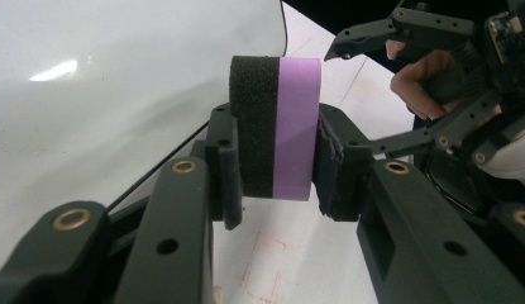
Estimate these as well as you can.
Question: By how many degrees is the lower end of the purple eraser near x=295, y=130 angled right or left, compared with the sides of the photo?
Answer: left by 3°

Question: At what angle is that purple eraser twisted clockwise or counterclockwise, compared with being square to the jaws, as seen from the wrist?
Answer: clockwise by 1°

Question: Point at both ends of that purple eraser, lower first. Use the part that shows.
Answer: x=292, y=199 and x=298, y=58

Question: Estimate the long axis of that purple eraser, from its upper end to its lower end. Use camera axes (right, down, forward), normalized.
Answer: x=-0.02, y=0.98, z=0.19

